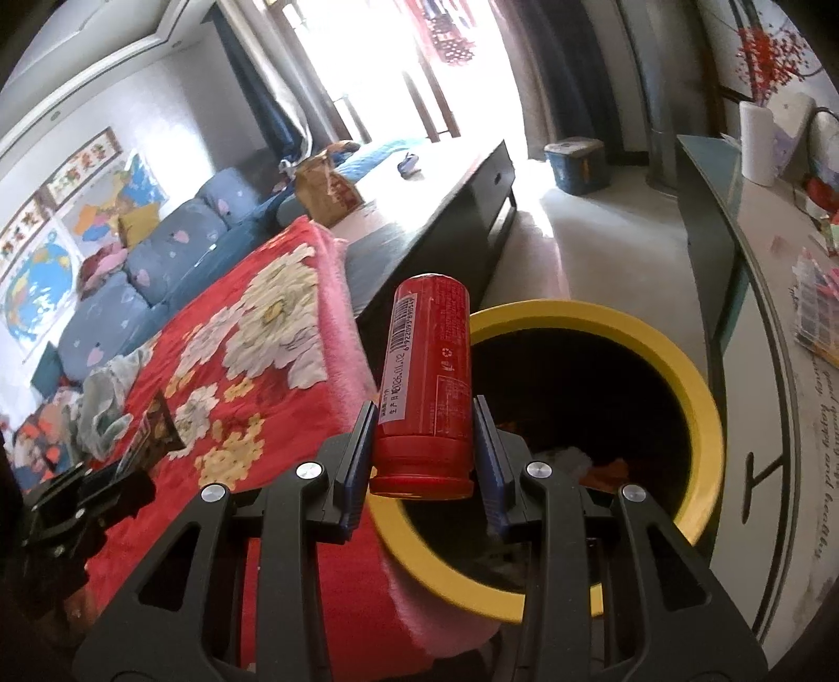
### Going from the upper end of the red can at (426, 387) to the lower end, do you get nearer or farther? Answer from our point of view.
nearer

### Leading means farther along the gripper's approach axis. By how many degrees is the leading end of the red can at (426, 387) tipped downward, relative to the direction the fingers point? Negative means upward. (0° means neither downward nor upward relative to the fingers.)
-40

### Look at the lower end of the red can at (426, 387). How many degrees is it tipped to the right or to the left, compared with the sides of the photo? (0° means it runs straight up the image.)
2 deg to the left

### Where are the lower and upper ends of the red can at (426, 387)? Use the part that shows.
(421, 499) and (431, 274)

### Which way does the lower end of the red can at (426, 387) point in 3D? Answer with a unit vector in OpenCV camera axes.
[-0.05, 0.83, -0.56]

